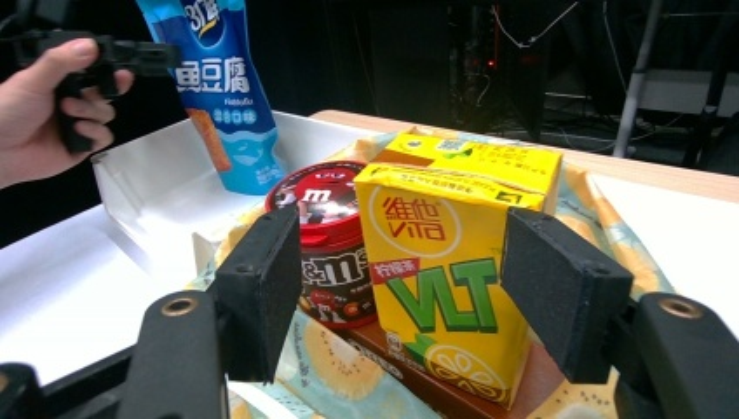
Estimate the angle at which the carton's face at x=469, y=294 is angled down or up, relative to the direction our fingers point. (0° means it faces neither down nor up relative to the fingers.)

down by 19 deg

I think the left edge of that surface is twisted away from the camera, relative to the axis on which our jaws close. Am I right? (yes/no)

yes

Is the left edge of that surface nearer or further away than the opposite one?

further away

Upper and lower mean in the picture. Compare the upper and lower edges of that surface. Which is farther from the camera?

the lower edge

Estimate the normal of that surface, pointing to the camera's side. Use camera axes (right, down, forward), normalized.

[-0.55, 0.50, -0.67]

